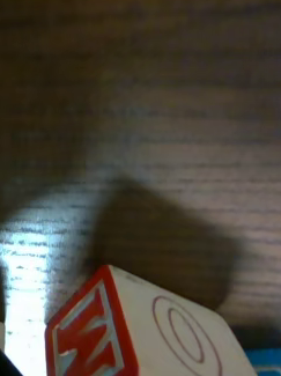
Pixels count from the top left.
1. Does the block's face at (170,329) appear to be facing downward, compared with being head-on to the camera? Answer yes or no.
No.
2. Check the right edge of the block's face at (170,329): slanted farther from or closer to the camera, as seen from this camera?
Farther from the camera.
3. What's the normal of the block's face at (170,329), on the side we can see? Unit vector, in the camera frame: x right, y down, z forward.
x=0.58, y=-0.76, z=-0.30
